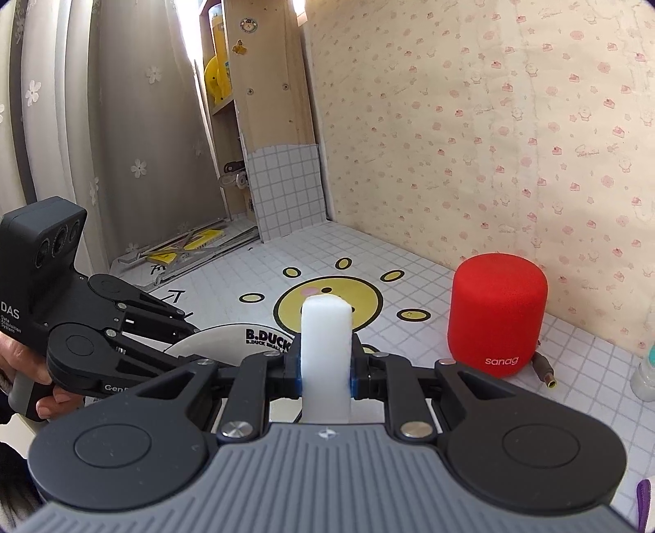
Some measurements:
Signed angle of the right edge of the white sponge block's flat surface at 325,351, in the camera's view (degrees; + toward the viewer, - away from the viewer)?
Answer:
2
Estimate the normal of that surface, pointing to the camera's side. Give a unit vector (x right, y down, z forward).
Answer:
[-0.03, -0.19, -0.98]
